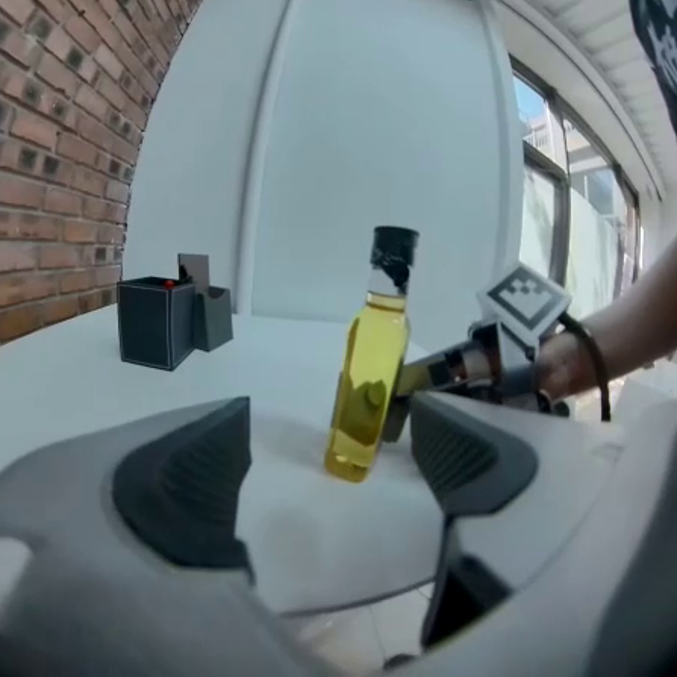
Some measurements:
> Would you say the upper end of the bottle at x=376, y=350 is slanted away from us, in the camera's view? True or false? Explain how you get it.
Ends: upper x=397, y=227; lower x=343, y=479
Axis, lower to upper (right, down, forward): x=0.19, y=-0.97, z=-0.18
Result: False
